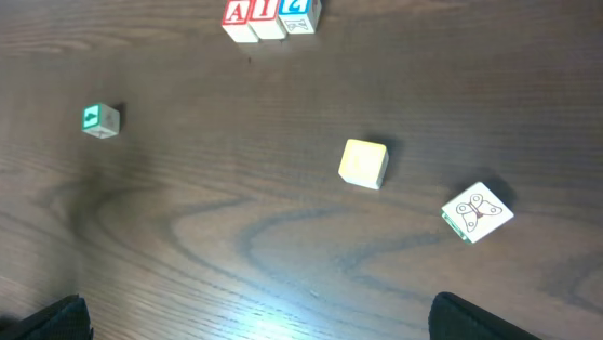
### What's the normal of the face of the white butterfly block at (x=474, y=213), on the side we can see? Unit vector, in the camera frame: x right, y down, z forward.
(-0.25, -0.19, -0.95)

